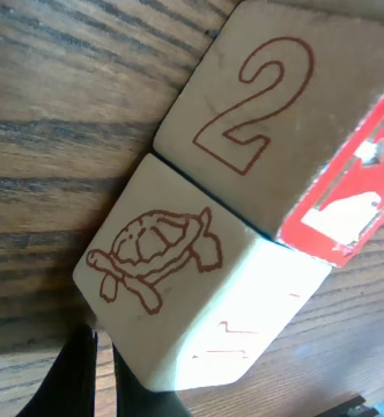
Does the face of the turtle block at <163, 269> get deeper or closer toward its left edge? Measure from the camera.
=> deeper
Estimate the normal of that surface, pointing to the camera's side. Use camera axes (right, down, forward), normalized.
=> [-0.49, -0.18, -0.85]
